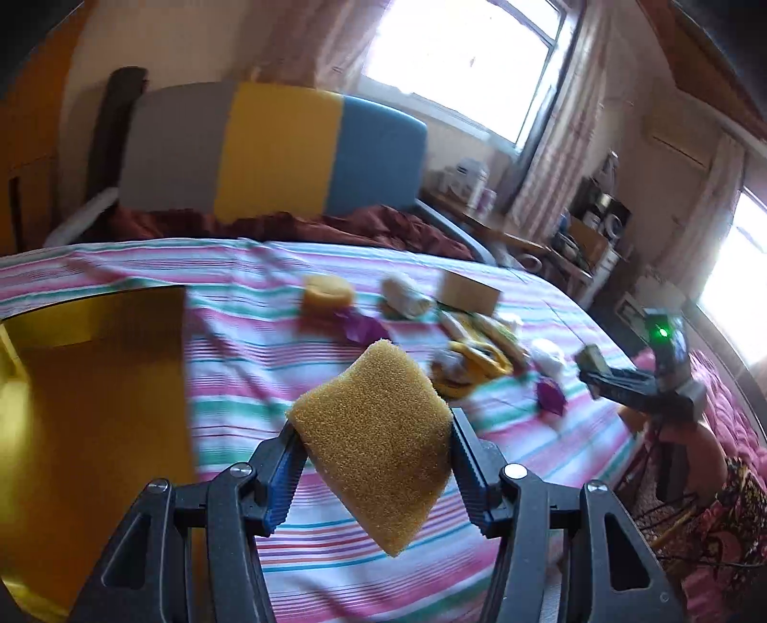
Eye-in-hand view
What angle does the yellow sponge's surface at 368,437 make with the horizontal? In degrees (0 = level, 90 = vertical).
28°.
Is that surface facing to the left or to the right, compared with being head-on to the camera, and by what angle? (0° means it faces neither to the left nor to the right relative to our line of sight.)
5° to the right.
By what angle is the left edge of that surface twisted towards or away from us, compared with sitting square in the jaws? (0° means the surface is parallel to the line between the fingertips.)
6° towards us.
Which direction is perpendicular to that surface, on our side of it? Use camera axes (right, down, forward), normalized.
(0.13, -0.51, -0.85)
